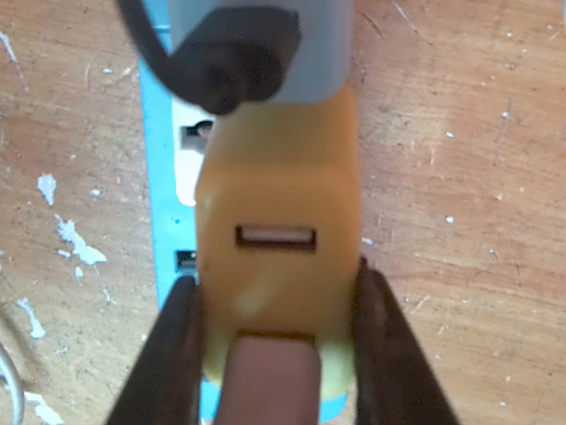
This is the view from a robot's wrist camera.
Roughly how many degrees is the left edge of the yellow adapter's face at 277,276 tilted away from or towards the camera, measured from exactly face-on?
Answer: Away from the camera by 6 degrees
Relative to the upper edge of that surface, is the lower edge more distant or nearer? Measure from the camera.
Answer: More distant
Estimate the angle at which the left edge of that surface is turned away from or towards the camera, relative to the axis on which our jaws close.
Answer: Away from the camera by 4 degrees
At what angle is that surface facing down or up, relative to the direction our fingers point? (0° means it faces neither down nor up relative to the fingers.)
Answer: Up by 19 degrees
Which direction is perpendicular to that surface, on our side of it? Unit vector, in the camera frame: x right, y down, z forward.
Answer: (-0.08, 0.48, -0.87)
